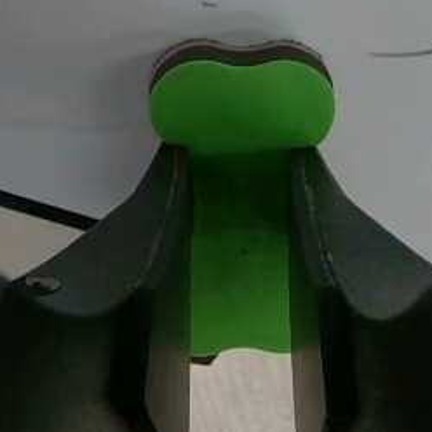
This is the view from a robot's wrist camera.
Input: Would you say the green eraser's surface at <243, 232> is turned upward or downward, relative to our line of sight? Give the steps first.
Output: Normal (right, down, forward): (0.05, 0.53, -0.85)
Result: Downward.
